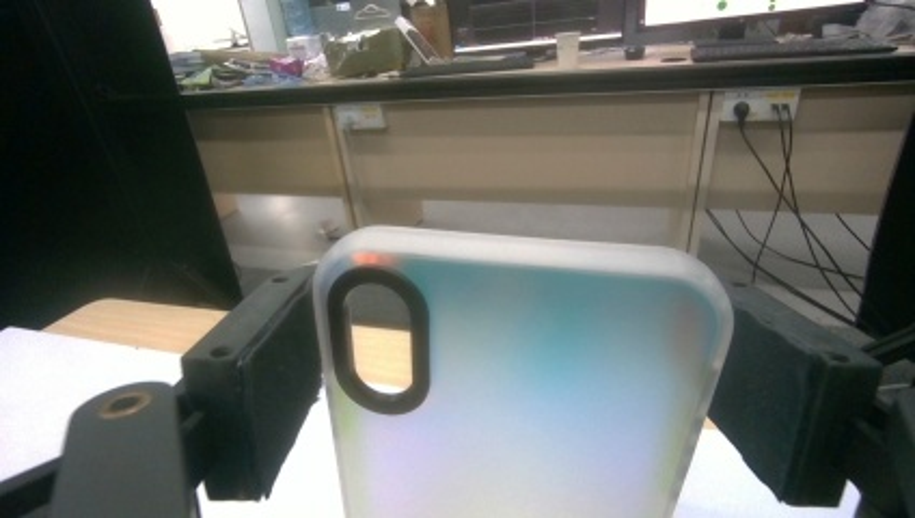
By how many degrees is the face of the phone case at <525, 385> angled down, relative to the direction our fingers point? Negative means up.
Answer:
5
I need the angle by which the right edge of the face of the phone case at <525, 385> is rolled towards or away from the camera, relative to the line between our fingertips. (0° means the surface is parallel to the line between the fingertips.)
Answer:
towards the camera by 6 degrees
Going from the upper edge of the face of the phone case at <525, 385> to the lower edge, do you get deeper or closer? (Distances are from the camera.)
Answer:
deeper
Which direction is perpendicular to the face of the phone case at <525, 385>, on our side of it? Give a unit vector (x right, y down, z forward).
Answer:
x=-0.09, y=0.37, z=-0.92
